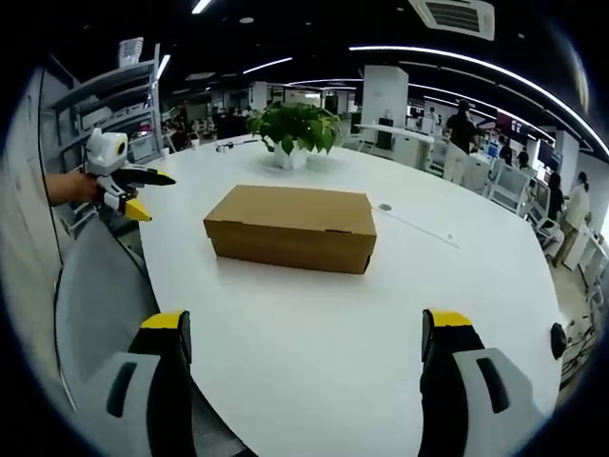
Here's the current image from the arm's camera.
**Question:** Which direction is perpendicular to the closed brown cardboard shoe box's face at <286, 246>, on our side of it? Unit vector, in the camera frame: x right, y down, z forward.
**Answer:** (-0.15, 0.59, -0.79)

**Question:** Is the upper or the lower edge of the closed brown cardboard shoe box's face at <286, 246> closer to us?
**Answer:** The upper edge

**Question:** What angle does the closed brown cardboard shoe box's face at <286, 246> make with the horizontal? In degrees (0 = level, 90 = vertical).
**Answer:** 88°

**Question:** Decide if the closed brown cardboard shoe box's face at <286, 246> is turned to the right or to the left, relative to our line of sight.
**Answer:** To the left

